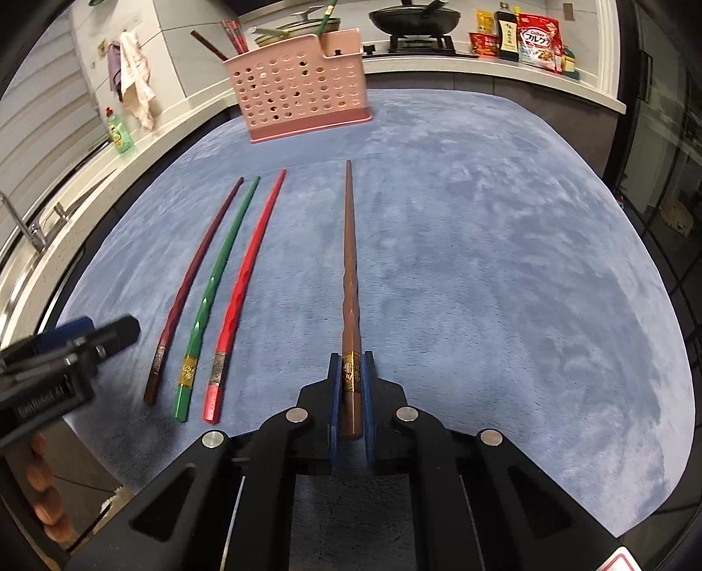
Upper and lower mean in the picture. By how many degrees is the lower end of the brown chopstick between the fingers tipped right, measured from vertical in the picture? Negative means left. 1
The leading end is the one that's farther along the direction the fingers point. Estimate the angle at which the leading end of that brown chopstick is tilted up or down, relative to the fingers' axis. 37 deg up
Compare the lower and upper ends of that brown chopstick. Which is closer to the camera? the lower end
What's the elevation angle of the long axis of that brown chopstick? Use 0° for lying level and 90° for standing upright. 3 deg
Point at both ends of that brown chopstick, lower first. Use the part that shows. (353,439) and (348,160)
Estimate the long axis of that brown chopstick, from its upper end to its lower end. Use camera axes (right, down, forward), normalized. [0.01, 0.76, -0.65]
